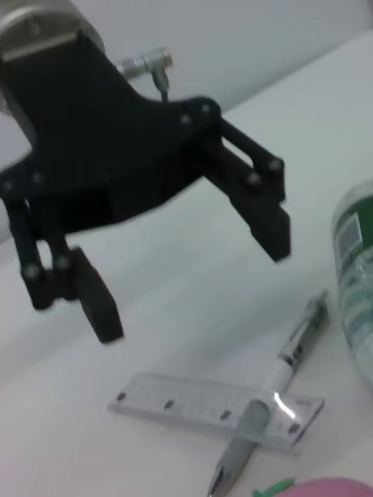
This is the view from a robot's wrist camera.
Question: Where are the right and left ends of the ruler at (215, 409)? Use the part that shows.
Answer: (320, 432) and (112, 387)

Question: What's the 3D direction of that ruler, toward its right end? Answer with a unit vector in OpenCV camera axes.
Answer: [0.58, -0.02, -0.81]

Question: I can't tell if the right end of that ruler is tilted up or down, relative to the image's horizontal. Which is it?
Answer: Down

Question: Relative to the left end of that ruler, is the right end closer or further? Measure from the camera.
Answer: Closer

